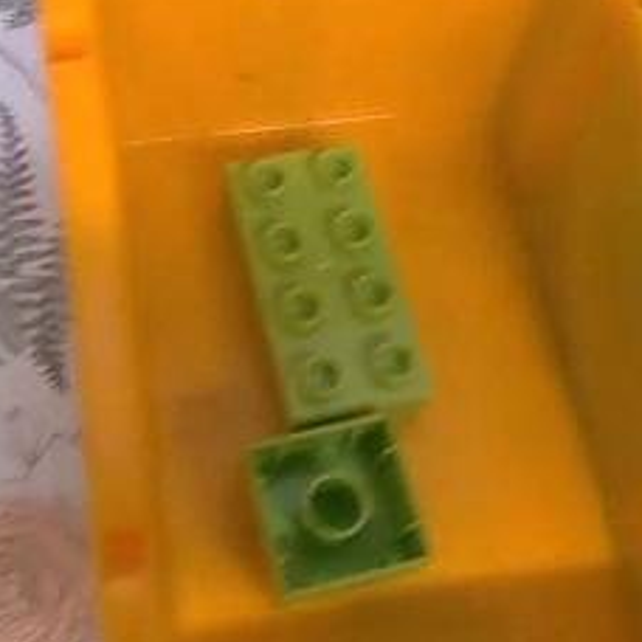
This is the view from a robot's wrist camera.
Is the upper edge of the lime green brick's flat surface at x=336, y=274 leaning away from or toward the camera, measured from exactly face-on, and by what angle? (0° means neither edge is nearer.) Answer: away from the camera by 25 degrees
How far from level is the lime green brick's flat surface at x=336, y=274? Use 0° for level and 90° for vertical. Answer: 0 degrees
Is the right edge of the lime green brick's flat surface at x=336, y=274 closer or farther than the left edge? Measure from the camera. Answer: farther
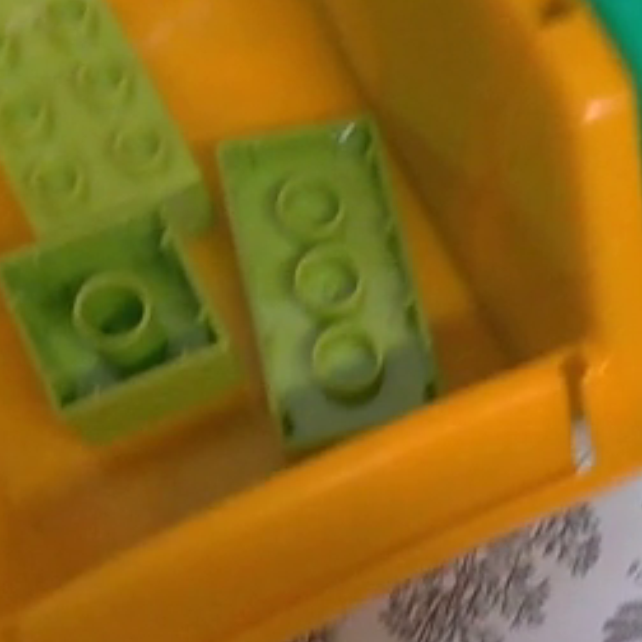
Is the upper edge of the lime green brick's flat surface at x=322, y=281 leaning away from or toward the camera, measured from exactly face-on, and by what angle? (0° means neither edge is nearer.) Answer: away from the camera by 24 degrees
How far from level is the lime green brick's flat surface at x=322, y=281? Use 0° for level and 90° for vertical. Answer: 1 degree
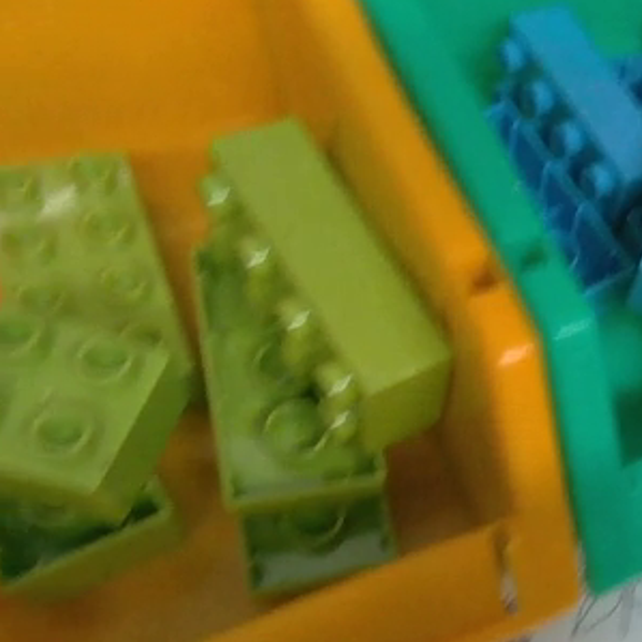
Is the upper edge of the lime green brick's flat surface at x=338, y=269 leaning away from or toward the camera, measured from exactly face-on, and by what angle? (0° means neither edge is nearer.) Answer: away from the camera by 32 degrees
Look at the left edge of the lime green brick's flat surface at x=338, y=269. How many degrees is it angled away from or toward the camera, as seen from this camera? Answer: away from the camera by 4 degrees
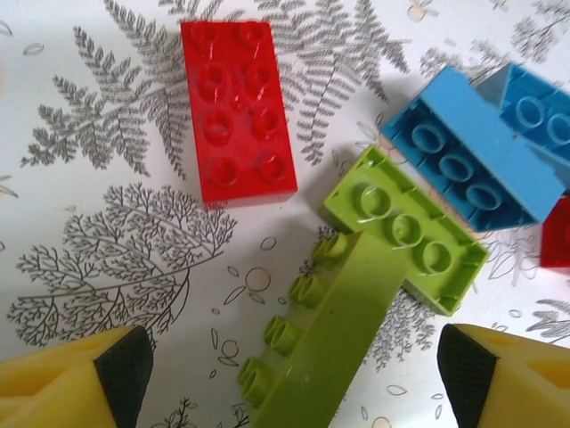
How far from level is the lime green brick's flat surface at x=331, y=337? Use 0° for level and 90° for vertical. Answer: 2 degrees
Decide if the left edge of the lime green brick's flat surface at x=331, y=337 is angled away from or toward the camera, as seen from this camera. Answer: toward the camera
